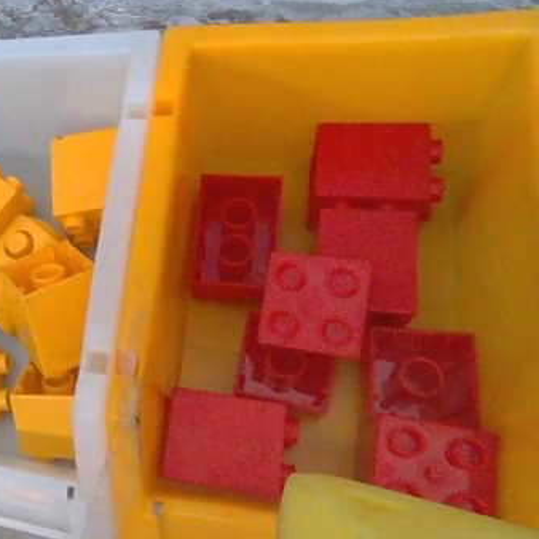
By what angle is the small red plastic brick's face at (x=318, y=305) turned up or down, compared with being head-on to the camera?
4 deg up.
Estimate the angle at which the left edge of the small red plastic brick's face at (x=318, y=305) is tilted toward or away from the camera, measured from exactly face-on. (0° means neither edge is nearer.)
0 deg.
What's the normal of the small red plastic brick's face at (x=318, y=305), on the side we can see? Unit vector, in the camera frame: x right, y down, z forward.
x=-0.06, y=-0.13, z=-0.99
